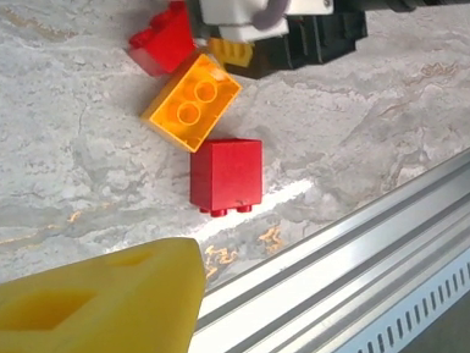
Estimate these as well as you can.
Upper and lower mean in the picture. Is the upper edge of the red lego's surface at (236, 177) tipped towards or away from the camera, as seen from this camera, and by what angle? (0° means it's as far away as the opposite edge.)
towards by 8 deg
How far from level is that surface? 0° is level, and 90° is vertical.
2 deg
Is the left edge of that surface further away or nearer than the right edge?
nearer
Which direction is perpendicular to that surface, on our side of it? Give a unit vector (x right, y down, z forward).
x=0.41, y=0.12, z=-0.90
